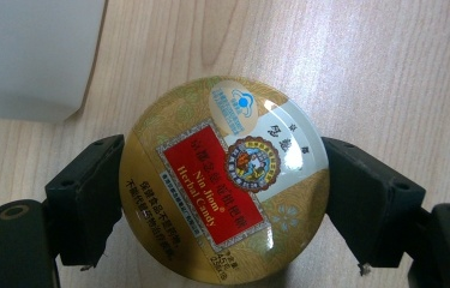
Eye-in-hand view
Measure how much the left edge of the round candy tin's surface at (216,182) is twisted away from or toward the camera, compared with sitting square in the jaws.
4 degrees away

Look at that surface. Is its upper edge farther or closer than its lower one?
closer

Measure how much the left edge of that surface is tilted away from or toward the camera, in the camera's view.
1 degree toward

